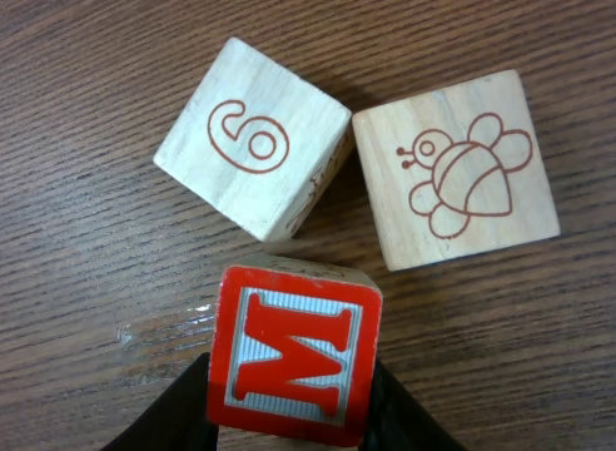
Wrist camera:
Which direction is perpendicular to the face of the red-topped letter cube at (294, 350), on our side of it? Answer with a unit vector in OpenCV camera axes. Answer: (-0.04, -0.01, -1.00)
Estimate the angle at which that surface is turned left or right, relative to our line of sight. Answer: 4 deg left
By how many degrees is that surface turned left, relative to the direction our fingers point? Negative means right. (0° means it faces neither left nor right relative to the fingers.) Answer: 5
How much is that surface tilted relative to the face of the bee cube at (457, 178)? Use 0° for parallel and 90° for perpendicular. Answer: 6 deg
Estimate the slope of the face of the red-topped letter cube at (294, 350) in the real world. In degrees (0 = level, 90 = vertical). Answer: 6 deg
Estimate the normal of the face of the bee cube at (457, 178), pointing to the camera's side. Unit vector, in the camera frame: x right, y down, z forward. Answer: (-0.14, -0.01, -0.99)
